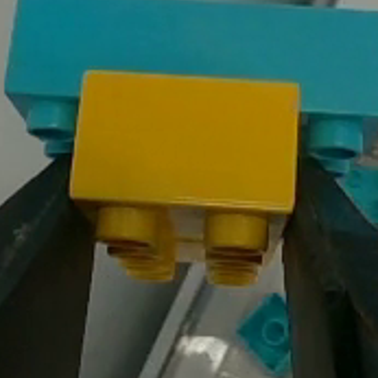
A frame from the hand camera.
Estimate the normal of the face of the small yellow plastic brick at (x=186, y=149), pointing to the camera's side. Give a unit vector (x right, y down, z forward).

(-0.07, -0.18, -0.98)

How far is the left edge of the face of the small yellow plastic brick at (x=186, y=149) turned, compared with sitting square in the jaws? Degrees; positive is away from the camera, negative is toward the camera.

1

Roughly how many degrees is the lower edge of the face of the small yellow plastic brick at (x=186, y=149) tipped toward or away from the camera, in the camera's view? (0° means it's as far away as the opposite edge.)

Toward by 13°

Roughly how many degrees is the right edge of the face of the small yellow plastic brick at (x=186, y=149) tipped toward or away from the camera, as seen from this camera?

Toward by 4°

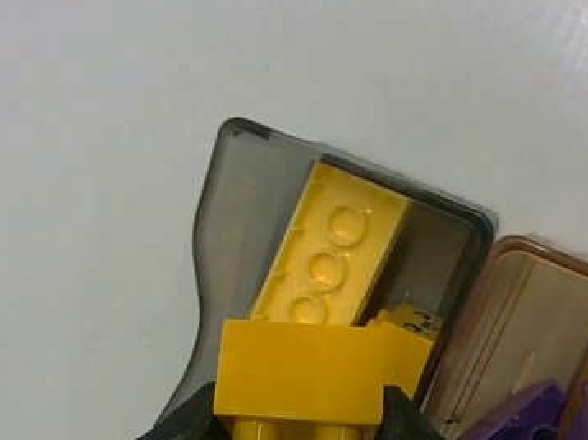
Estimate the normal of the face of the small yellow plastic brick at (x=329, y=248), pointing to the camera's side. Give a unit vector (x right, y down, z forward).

(-0.39, 0.08, -0.92)

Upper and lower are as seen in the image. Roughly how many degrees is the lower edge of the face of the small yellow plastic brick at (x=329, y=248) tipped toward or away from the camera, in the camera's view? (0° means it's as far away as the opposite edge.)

Away by 7°

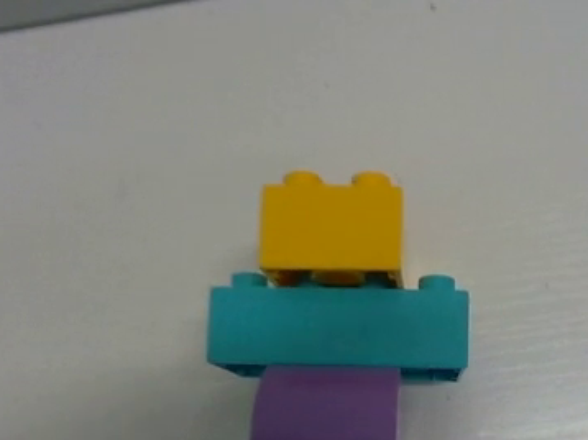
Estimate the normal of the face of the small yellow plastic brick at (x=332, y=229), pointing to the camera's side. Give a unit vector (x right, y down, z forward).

(-0.20, -0.35, -0.92)

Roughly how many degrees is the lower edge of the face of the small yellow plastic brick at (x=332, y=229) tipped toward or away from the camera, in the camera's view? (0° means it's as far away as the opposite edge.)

Toward by 20°

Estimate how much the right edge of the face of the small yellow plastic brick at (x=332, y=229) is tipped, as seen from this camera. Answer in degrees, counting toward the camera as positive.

9

